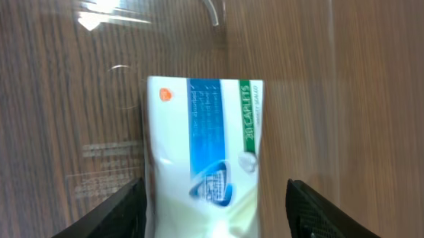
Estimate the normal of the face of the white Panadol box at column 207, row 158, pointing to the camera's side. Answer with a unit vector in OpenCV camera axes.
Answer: (0.33, 0.02, -0.94)
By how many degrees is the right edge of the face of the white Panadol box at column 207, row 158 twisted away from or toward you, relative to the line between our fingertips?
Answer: Away by 22°.
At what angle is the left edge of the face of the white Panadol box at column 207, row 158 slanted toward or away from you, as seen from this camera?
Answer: Toward by 19°.
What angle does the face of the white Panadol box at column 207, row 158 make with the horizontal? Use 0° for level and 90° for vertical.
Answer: 7°.
